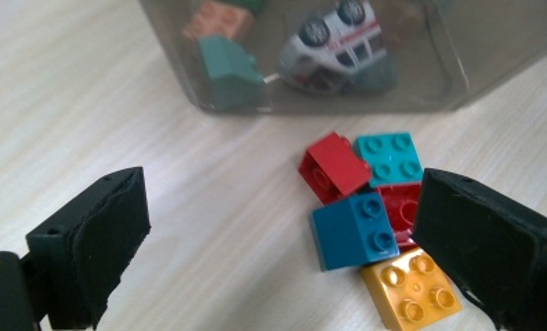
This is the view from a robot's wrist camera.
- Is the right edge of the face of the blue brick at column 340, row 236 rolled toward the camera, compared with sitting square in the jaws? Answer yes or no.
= yes
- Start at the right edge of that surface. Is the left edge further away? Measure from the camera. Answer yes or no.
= yes
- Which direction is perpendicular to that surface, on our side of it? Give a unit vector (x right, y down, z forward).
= (-0.68, -0.11, -0.72)
